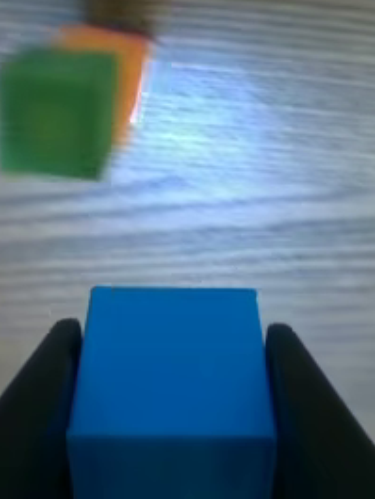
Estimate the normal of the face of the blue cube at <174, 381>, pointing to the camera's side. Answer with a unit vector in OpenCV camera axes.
[0.06, -0.71, -0.70]
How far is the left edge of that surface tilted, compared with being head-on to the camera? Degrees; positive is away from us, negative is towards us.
-3
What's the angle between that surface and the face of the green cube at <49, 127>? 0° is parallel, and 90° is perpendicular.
75 degrees
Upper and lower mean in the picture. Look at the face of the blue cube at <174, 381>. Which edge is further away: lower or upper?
upper
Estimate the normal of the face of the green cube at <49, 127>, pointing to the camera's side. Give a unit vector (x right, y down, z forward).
[-0.04, 0.48, -0.87]
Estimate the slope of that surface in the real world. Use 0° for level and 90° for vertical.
2 degrees
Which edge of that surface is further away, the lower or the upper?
lower
